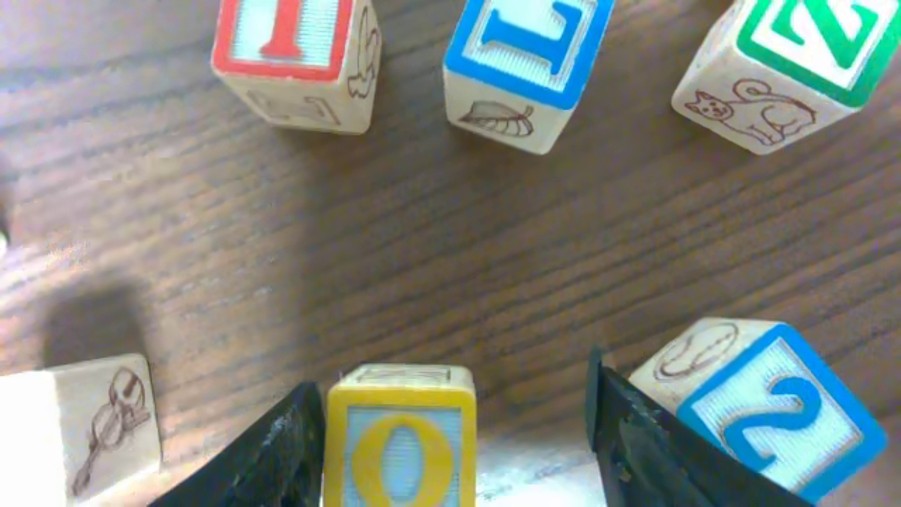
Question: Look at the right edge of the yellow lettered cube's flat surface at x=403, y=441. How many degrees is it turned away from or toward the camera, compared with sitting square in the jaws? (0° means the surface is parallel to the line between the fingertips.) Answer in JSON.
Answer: {"direction": "away", "degrees": 1}

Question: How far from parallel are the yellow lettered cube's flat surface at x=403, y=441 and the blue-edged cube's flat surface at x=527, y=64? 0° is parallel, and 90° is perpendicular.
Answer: 3 degrees.

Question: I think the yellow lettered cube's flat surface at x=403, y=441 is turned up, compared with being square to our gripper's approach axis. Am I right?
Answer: Yep.

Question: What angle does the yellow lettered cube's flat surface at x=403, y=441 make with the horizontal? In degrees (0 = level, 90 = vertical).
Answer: 2 degrees.

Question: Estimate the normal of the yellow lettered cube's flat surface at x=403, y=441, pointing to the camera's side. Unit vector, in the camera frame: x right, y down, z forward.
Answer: (0.03, -0.10, -0.99)

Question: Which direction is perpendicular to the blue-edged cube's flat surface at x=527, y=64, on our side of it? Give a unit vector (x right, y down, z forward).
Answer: (-0.03, -0.10, -0.99)

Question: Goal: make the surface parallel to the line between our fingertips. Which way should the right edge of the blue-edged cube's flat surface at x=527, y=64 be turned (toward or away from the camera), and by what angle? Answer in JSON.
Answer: {"turn": "away", "degrees": 2}

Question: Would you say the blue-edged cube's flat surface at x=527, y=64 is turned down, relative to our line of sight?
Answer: Nope.

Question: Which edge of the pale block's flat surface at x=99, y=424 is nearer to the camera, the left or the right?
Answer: The left edge.

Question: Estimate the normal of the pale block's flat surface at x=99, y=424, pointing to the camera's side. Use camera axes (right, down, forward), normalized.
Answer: (0.98, -0.21, 0.01)

